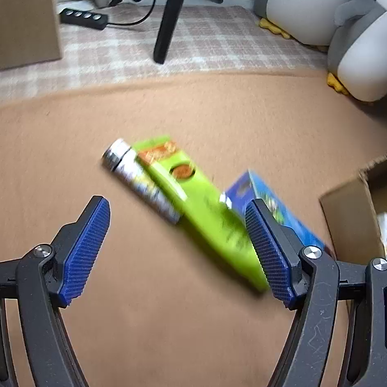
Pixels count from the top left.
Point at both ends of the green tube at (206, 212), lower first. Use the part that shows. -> (269, 286) and (145, 134)
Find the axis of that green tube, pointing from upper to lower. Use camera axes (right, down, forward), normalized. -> [0.62, 0.78, -0.10]
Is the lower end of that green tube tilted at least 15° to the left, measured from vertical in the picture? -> No.
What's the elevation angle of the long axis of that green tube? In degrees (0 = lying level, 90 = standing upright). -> 1°.
